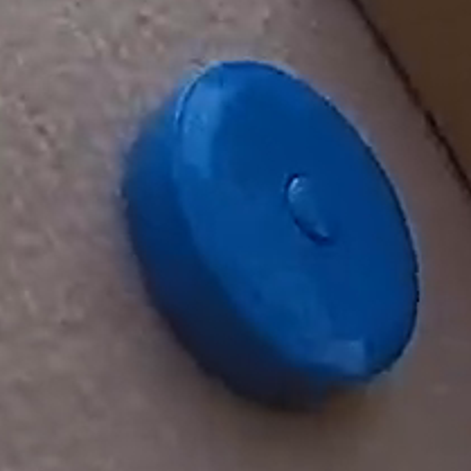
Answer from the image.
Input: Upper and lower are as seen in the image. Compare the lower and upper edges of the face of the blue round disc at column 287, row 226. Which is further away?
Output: Upper
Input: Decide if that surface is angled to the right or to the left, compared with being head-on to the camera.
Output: Right
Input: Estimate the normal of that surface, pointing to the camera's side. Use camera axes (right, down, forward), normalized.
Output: [0.66, -0.39, -0.64]
